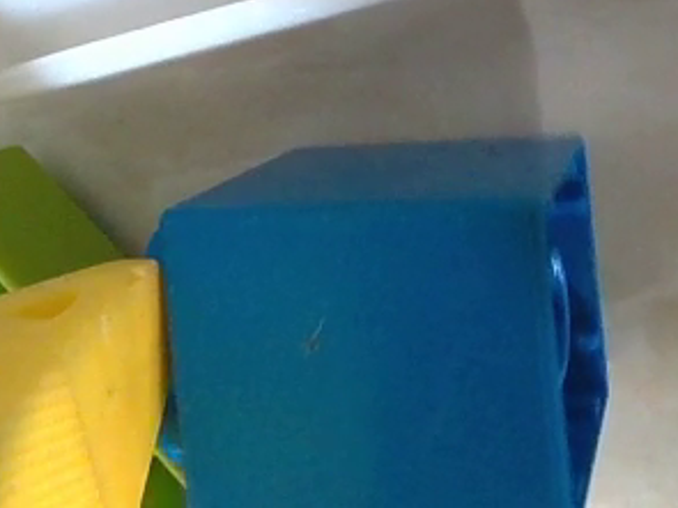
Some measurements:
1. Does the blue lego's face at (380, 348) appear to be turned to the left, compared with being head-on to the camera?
yes
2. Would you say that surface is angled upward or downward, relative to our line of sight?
down
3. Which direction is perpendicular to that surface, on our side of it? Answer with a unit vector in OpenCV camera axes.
x=-0.36, y=0.32, z=-0.88
